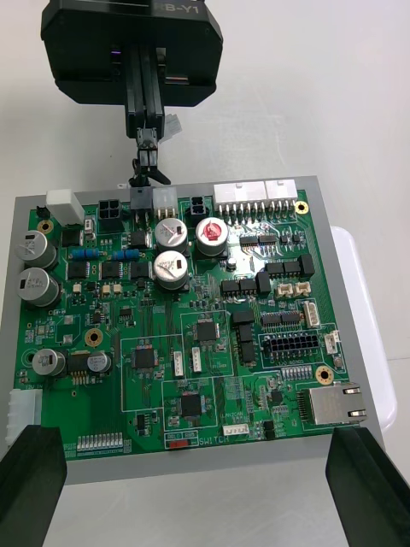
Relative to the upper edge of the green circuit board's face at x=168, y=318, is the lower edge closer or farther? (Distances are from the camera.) Closer.
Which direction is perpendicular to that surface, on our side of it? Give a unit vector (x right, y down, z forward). (0.03, -0.33, -0.94)
